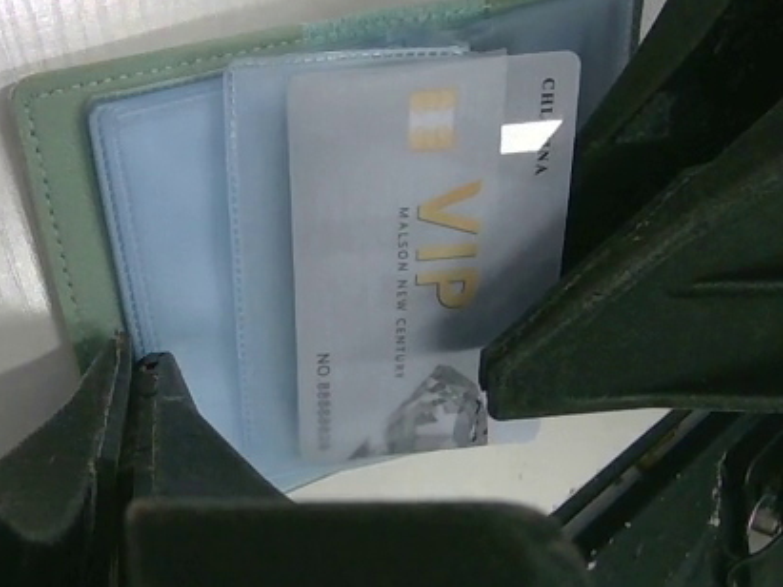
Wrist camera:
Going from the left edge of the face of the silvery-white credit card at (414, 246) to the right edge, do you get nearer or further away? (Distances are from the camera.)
further away

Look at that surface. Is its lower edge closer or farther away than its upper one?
farther away

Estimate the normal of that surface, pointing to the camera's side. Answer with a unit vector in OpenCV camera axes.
x=0.25, y=0.35, z=-0.90

